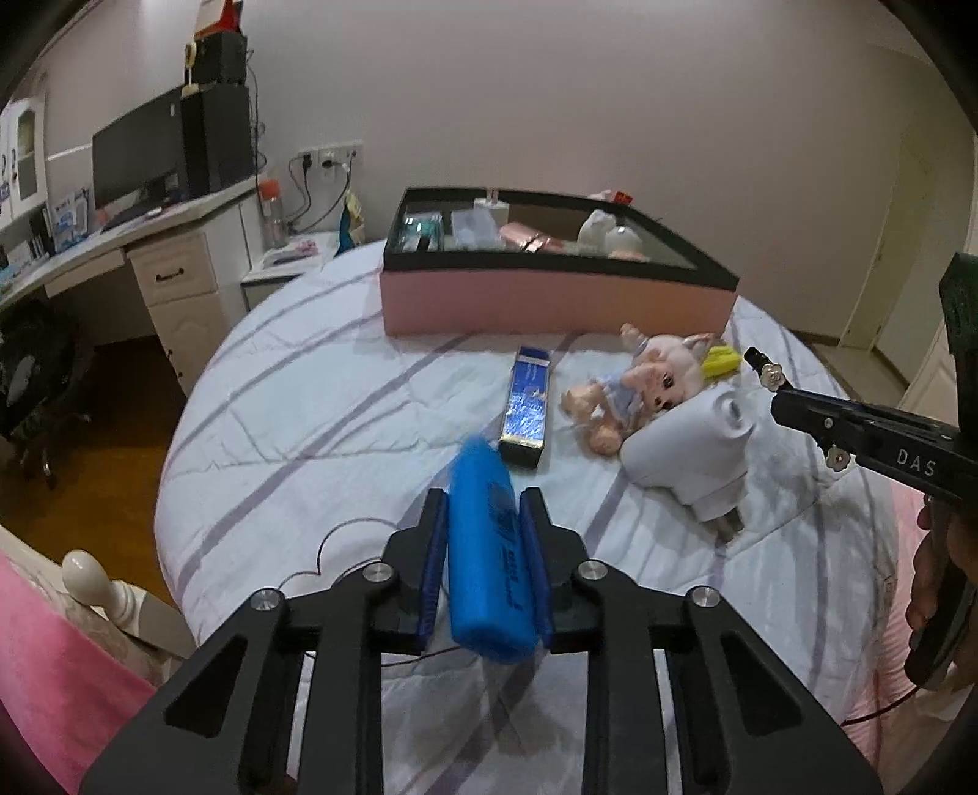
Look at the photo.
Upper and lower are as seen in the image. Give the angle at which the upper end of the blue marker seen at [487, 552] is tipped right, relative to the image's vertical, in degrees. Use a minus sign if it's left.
-5
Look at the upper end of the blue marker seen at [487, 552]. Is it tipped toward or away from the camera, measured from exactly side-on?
Away.
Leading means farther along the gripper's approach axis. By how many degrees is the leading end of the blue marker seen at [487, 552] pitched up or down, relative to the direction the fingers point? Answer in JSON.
{"direction": "up", "degrees": 11}
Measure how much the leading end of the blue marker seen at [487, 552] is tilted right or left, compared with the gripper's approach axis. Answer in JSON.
{"direction": "left", "degrees": 2}
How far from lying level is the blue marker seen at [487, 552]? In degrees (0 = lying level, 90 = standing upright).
15 degrees.
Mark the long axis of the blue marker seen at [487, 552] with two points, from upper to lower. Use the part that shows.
[477, 437] and [497, 665]
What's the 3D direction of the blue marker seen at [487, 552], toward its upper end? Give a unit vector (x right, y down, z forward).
(-0.07, -0.44, 0.90)
